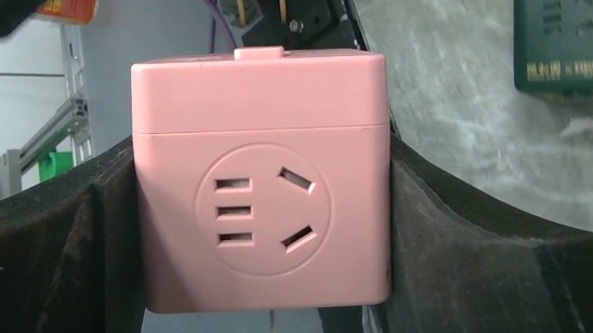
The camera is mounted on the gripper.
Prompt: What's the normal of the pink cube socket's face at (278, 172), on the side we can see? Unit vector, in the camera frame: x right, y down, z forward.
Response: (0.02, 0.28, -0.96)

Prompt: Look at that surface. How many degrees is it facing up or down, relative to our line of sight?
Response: down by 17°

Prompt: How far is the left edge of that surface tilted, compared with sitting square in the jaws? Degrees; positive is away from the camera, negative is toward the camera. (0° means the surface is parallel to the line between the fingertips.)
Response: 0

